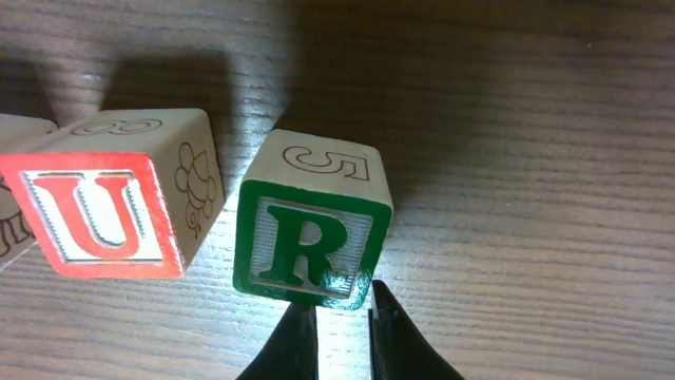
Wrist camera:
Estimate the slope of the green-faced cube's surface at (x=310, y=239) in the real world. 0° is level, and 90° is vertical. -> 4 degrees
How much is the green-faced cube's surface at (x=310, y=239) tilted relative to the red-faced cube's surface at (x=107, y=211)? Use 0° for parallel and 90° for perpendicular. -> 4 degrees
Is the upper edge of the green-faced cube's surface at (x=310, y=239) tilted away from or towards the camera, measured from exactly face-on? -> towards
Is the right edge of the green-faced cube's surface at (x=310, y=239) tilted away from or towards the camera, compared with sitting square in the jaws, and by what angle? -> 2 degrees towards
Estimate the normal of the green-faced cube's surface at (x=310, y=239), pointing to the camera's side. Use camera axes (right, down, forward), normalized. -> (-0.03, 0.40, -0.92)
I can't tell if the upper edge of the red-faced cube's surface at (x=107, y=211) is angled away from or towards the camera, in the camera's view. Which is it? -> towards
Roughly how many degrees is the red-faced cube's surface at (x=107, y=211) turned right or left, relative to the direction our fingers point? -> 0 degrees
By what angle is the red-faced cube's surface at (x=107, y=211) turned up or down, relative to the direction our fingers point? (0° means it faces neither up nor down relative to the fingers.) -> 2 degrees down
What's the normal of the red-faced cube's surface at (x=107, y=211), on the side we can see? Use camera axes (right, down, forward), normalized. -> (0.00, 0.45, -0.89)
